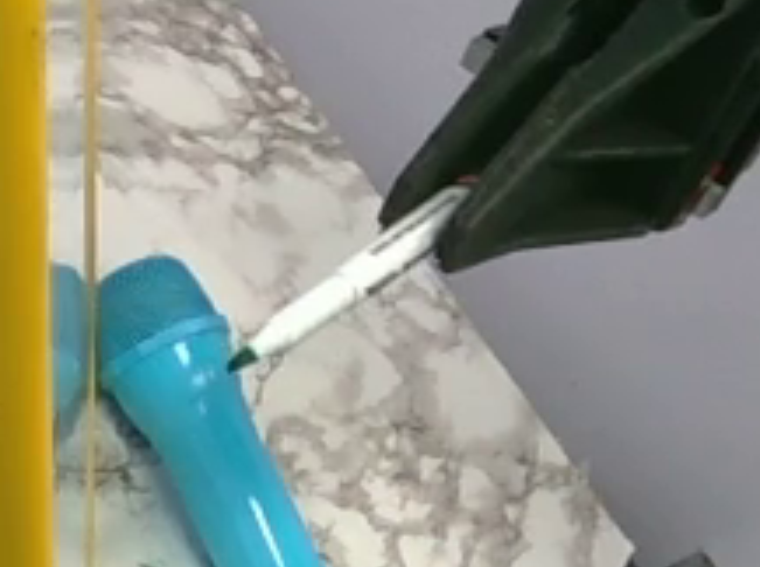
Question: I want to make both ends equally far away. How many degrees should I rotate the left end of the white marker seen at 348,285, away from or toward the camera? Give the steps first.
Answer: Ends: left 231,371; right 470,195
Axis, right to left (right, down, forward): (-0.65, 0.49, -0.58)
Result: turn it 35° away from the camera

